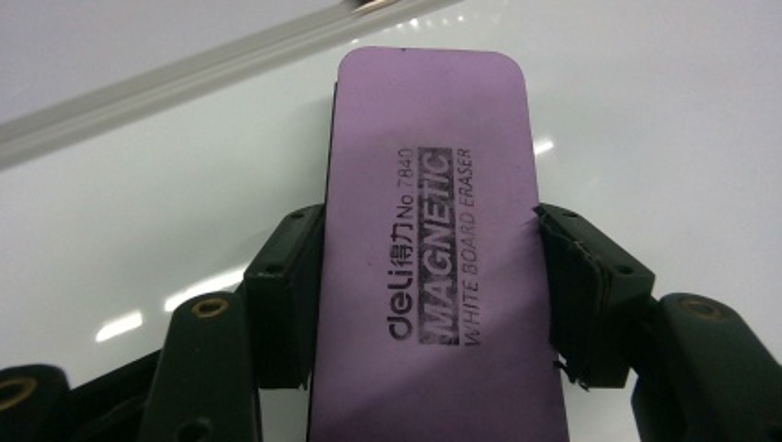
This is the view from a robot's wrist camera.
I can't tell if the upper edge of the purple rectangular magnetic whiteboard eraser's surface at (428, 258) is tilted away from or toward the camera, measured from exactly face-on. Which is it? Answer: Away
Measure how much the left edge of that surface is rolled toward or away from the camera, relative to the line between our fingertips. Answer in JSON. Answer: {"direction": "toward", "degrees": 3}
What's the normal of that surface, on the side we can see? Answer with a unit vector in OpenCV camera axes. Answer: (0.05, -0.35, -0.94)
